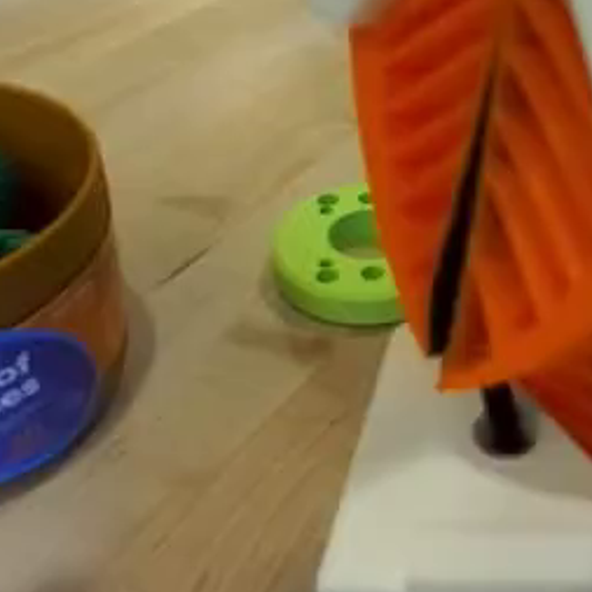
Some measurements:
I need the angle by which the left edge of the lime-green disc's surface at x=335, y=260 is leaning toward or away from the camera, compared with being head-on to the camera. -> 6° away from the camera
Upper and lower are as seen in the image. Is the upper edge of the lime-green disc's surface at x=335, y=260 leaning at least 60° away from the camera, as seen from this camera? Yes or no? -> no
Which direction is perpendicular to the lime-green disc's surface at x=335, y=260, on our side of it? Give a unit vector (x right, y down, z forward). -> (-0.10, -0.73, -0.67)
